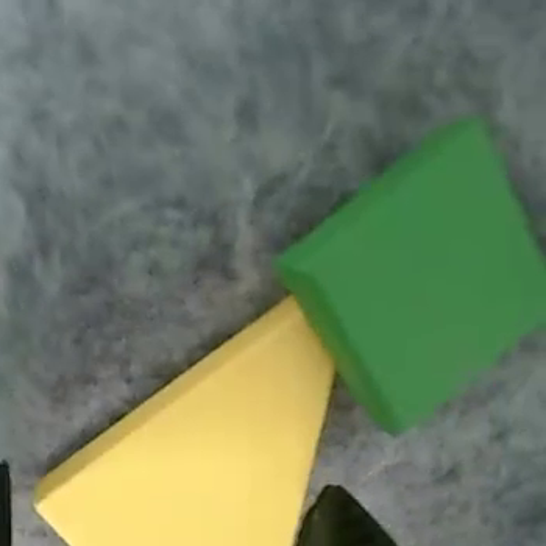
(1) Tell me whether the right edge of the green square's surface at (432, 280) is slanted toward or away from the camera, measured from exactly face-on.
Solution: Away
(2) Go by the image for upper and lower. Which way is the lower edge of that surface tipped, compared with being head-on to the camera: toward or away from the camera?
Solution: Away
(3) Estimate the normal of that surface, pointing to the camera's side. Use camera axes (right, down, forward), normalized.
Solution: (0.24, 0.21, -0.95)
